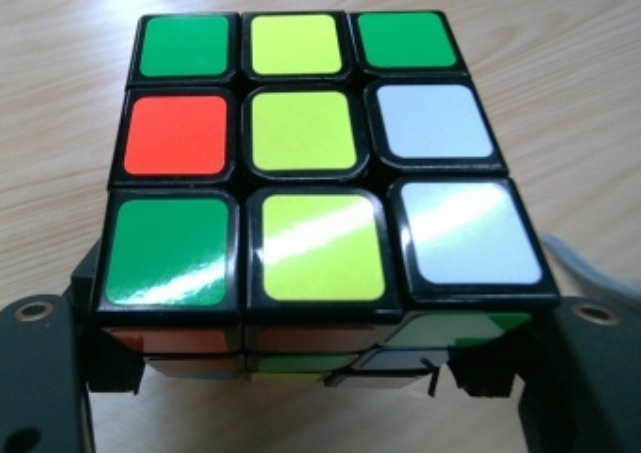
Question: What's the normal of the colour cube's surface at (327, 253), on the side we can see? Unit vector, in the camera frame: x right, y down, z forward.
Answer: x=0.13, y=-0.46, z=-0.88

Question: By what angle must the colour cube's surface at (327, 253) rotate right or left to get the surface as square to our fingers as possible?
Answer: turn it 3° right

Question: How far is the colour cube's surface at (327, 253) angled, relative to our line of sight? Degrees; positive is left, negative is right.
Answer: -9

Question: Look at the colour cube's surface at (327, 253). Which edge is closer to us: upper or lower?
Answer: the lower edge

